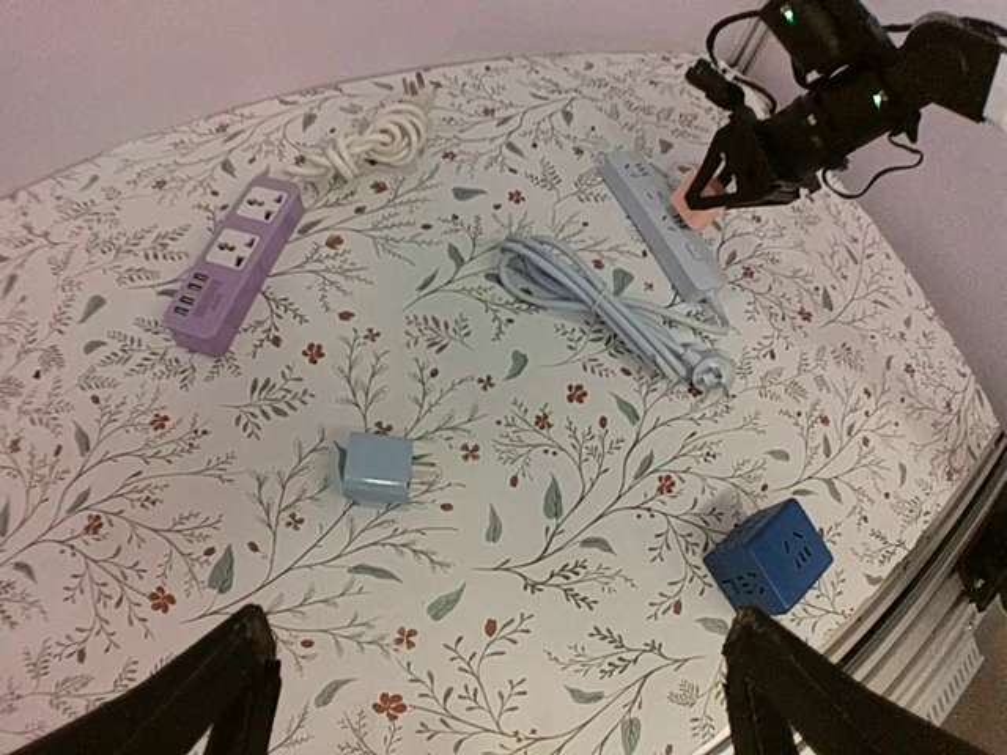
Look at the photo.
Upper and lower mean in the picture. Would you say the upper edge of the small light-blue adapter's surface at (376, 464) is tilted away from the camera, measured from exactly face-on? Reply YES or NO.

YES

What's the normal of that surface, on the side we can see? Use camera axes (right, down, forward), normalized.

(0.19, -0.47, -0.86)

